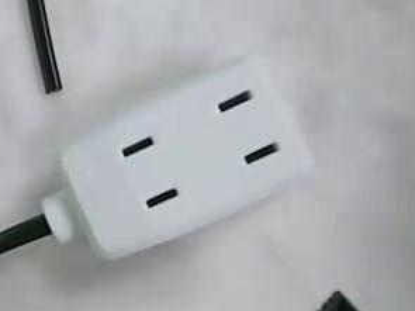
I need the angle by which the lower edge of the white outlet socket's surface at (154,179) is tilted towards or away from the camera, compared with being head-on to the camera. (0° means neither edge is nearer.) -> towards by 3°
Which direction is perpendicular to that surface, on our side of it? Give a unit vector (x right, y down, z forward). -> (0.12, -0.09, -0.99)
